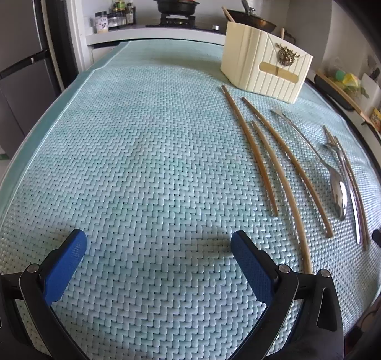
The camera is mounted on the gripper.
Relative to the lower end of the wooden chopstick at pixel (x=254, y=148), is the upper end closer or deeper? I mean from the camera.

deeper

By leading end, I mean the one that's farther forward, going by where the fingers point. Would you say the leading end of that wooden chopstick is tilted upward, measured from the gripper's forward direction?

yes

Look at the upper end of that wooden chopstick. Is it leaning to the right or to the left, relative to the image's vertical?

left

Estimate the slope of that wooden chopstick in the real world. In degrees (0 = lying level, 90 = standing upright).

0°

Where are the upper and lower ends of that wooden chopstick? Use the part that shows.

(x=221, y=85) and (x=276, y=215)

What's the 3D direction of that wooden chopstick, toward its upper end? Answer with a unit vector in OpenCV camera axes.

x=-0.06, y=-0.82, z=0.57

